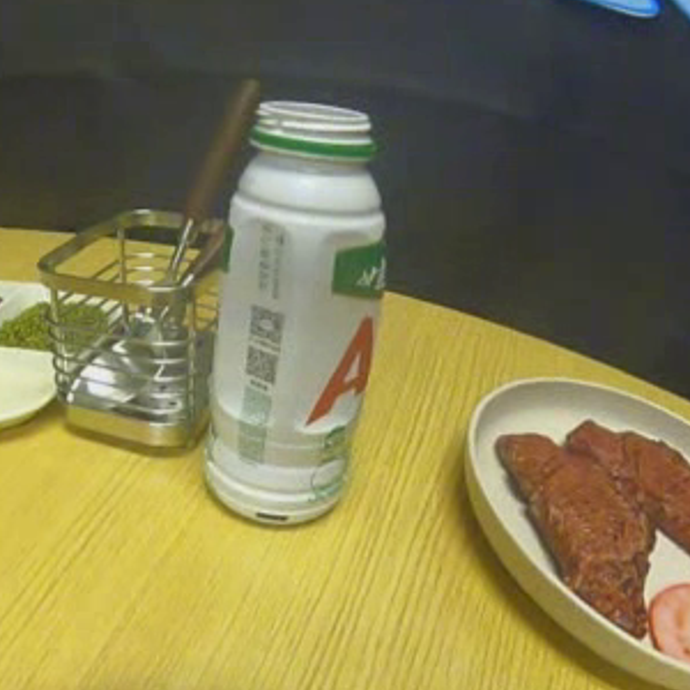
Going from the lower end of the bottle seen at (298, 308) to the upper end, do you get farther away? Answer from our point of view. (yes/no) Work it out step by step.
Ends: upper (319, 104); lower (262, 521)
Axis, lower to upper (right, down, forward): (0.18, -0.92, -0.36)
Result: no
